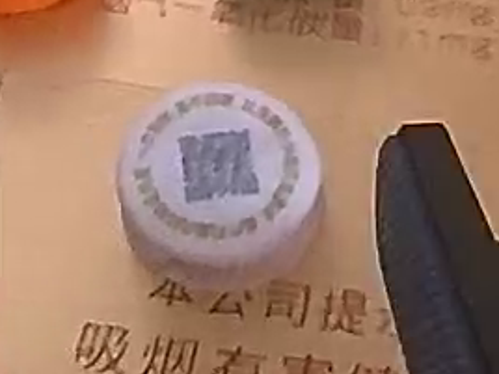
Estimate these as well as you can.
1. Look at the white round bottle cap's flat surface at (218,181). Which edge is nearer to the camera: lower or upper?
the lower edge
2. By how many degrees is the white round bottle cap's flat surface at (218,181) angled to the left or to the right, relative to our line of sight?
to the left by 4 deg
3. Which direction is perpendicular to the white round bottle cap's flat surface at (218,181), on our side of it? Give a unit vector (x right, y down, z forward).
(-0.04, -0.39, -0.92)
